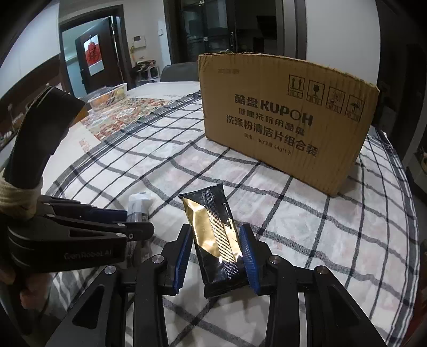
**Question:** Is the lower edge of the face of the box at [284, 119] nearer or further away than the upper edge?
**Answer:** further away

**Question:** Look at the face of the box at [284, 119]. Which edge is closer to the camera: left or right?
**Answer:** right

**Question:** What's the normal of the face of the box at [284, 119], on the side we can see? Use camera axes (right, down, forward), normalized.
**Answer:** [-0.66, 0.56, -0.50]

